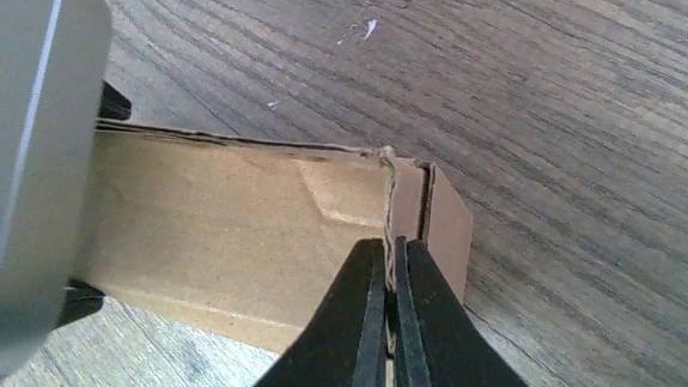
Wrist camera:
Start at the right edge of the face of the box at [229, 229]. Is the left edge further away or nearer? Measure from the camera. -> Further away
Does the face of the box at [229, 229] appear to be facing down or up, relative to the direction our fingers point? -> Up
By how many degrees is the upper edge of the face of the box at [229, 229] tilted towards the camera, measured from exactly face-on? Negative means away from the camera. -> -4
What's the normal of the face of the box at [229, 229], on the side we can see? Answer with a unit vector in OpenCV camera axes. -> [-0.29, -0.11, -0.95]
